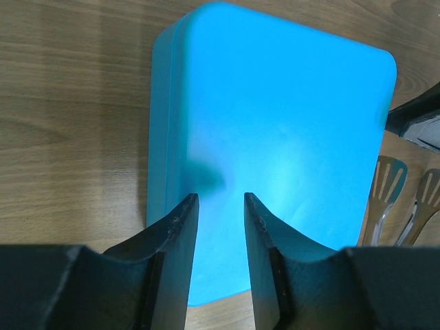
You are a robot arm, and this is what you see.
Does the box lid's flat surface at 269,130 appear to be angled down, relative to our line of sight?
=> Yes
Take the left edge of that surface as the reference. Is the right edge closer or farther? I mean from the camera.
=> Farther
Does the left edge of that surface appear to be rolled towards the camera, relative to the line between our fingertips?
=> Yes
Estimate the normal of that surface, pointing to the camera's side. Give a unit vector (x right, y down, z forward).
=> [0.47, 0.23, -0.86]
